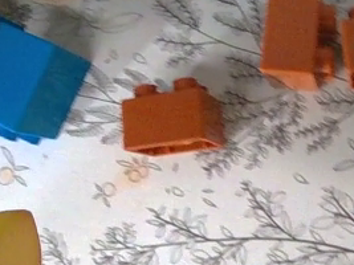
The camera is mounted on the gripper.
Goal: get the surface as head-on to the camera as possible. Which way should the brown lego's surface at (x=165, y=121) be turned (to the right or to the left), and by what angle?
Turn it right by 21°.
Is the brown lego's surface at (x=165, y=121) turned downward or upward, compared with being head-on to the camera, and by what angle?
Up by 11°.
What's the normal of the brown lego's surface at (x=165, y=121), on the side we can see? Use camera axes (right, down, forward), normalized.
x=-0.33, y=-0.15, z=-0.93
